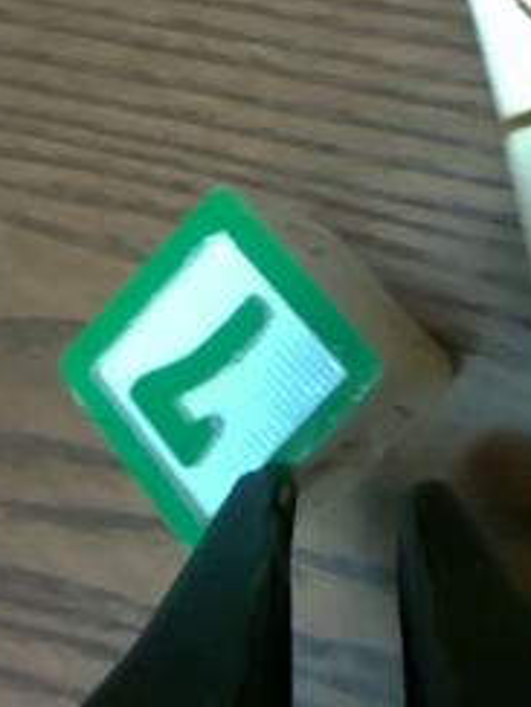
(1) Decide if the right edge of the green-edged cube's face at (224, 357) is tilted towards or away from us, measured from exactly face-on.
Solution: Towards.
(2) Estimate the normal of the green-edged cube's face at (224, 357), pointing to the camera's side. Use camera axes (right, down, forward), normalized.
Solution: x=-0.40, y=-0.04, z=-0.92
